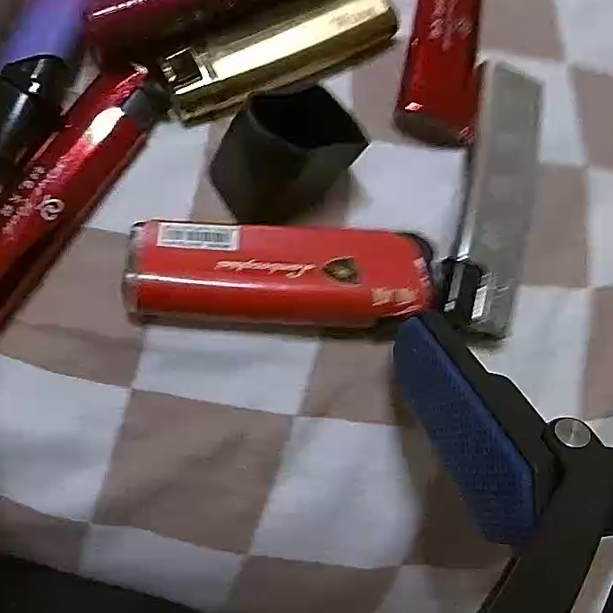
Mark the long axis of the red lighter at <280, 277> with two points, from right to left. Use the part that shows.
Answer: <435, 283> and <124, 266>
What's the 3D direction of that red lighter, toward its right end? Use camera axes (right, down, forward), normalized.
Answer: [0.98, 0.06, 0.17]
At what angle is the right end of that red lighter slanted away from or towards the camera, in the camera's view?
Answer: away by 8 deg
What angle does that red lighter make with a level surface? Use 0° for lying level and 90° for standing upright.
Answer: 1 deg
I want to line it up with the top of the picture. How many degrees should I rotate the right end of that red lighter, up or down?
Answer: turn it up by 3 deg
